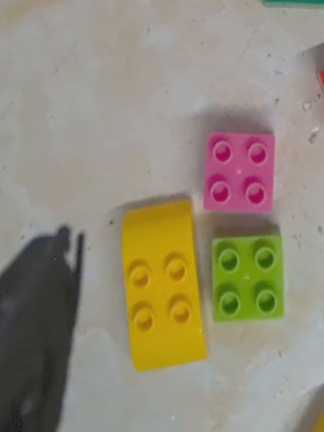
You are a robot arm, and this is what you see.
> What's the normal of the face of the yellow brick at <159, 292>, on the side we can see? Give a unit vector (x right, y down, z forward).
x=-0.18, y=0.14, z=-0.97
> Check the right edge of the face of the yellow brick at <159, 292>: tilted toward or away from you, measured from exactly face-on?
toward
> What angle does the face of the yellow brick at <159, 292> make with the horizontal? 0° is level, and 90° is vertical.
5 degrees
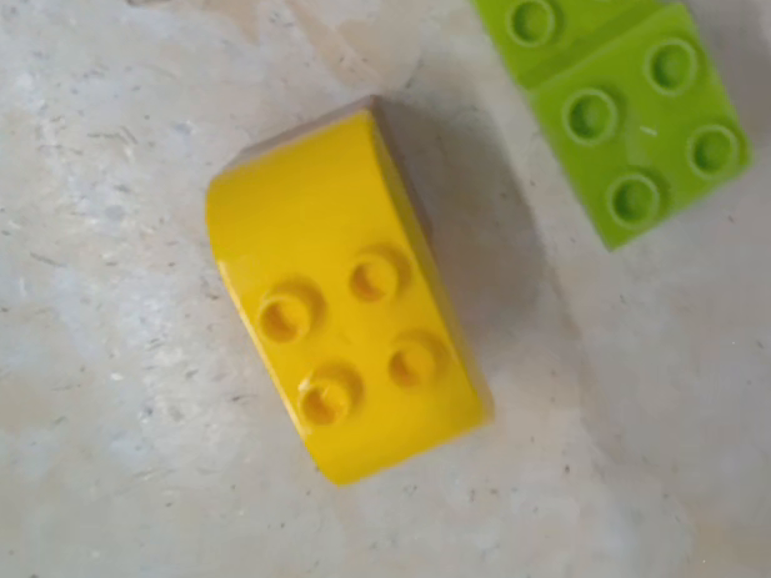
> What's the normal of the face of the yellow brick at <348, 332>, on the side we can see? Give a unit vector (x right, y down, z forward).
x=-0.03, y=0.29, z=-0.96
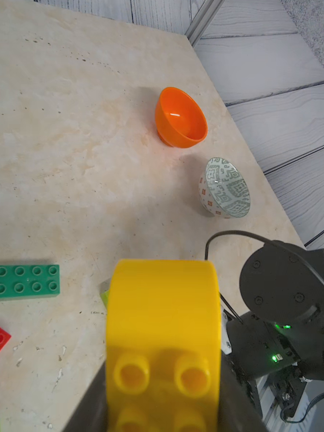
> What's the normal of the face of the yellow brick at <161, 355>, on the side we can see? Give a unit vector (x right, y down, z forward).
x=0.02, y=-0.07, z=-1.00
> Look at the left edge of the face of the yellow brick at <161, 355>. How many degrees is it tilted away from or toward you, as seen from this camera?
1 degree toward
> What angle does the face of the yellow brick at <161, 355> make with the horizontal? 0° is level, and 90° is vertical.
40 degrees
